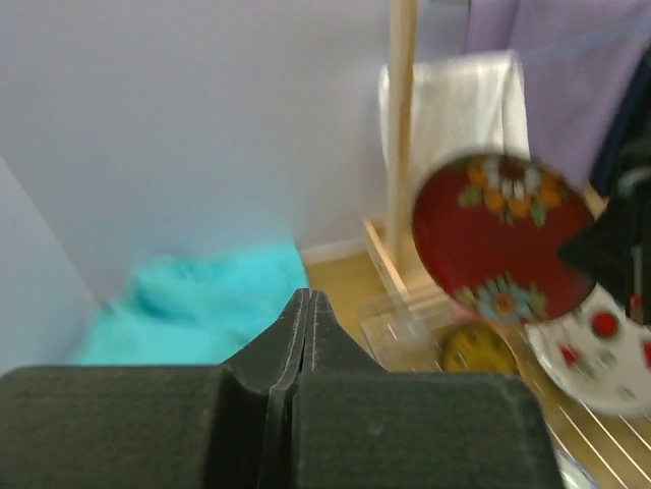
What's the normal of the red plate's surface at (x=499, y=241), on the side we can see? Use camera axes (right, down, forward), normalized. [-0.66, 0.46, -0.60]
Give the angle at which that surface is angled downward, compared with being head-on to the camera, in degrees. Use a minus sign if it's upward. 29
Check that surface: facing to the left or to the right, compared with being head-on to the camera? left
